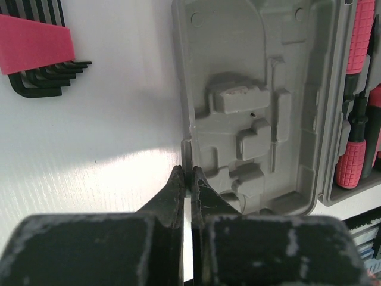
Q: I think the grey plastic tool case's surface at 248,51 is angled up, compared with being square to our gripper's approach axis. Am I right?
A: yes
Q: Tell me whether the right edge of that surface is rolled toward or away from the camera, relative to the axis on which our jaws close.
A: away
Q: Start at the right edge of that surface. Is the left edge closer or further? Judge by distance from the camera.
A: closer
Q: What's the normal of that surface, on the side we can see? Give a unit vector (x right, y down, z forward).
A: x=0.37, y=0.33, z=-0.87
